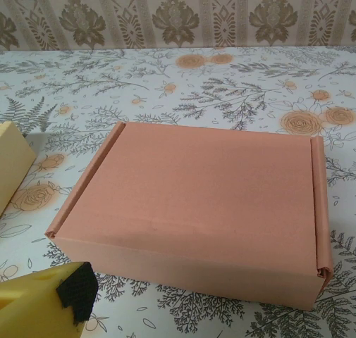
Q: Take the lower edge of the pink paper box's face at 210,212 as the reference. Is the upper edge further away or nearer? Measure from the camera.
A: Further away.
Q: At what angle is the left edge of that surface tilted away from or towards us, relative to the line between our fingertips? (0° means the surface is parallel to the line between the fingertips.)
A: Away by 1 degree.
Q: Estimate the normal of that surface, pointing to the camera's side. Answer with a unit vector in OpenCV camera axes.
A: x=-0.17, y=-0.67, z=-0.72
